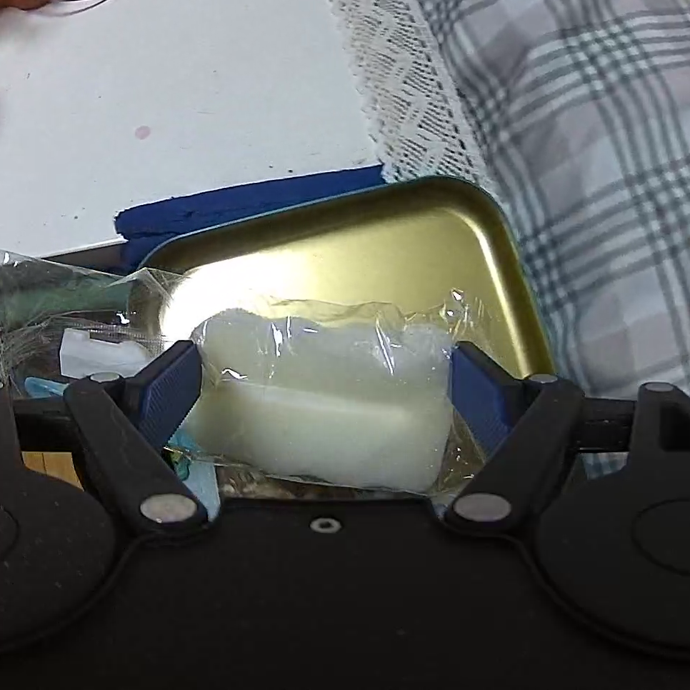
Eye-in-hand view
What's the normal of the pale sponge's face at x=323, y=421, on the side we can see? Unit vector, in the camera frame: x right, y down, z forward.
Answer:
[-0.01, 0.02, -1.00]
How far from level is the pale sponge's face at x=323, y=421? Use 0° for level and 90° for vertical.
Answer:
8°
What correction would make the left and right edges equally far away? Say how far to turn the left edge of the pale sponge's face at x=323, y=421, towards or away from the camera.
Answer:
turn it 3° towards the camera
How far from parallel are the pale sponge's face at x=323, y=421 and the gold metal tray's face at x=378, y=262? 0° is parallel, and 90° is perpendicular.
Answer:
5°
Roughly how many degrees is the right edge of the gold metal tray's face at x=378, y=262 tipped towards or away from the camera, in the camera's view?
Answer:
4° away from the camera
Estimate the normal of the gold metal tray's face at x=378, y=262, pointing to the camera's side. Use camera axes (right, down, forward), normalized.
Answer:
[0.01, -0.06, -1.00]
